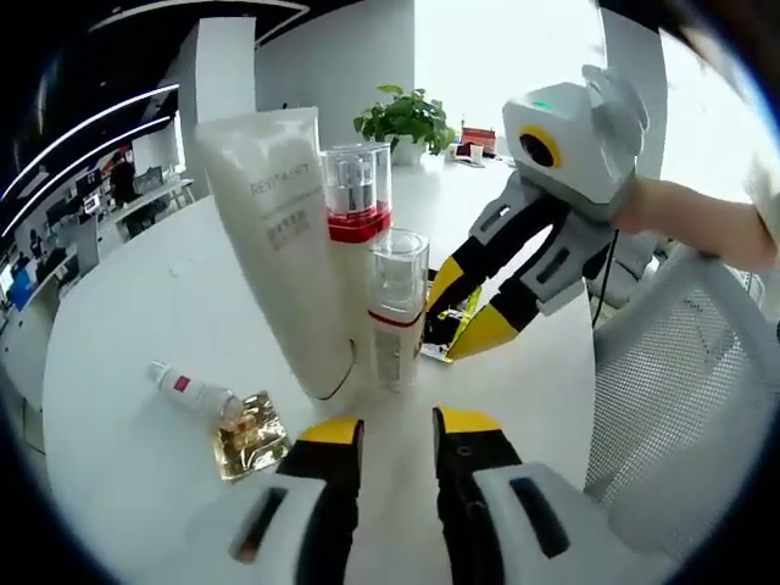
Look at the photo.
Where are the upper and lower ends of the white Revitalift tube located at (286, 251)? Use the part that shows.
(258, 104) and (336, 394)
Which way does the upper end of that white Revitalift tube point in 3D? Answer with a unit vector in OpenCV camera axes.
x=-0.07, y=-0.81, z=-0.58
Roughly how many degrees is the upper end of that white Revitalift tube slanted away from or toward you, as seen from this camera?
32° toward
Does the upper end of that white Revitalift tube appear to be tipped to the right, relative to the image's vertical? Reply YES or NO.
NO
